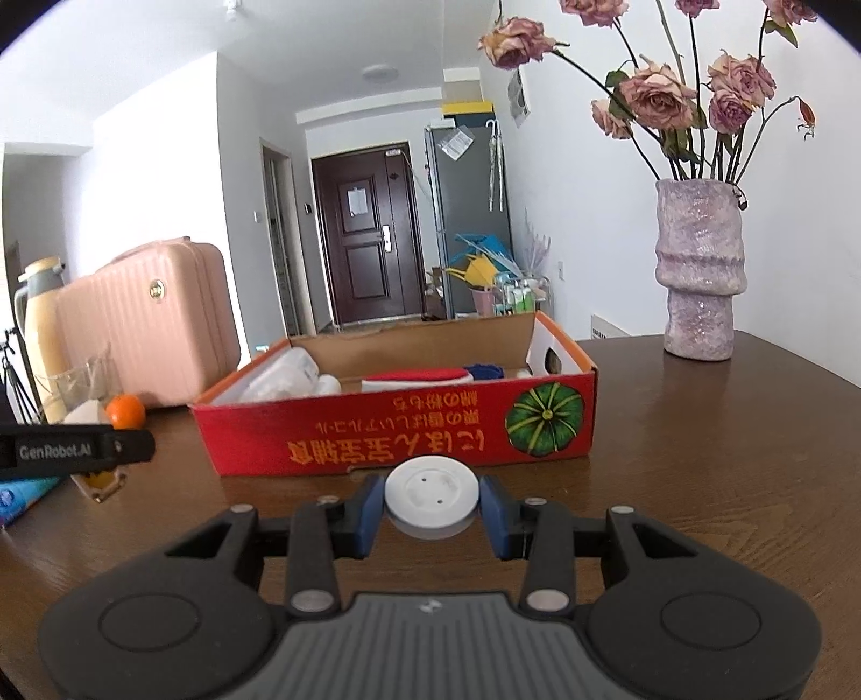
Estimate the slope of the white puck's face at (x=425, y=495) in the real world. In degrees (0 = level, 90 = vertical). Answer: 12 deg.
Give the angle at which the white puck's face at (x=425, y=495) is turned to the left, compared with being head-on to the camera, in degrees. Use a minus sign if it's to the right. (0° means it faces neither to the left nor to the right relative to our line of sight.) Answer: 4
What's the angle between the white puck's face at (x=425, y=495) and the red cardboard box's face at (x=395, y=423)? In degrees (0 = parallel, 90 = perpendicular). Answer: 81 deg.
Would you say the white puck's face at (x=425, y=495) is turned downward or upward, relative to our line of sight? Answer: Up.
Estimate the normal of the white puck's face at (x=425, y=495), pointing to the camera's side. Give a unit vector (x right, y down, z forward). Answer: (-0.04, -0.89, -0.46)
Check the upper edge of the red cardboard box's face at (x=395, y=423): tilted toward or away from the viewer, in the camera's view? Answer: Toward.
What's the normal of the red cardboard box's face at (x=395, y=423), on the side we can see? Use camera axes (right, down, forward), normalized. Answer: (-0.06, 0.32, -0.95)
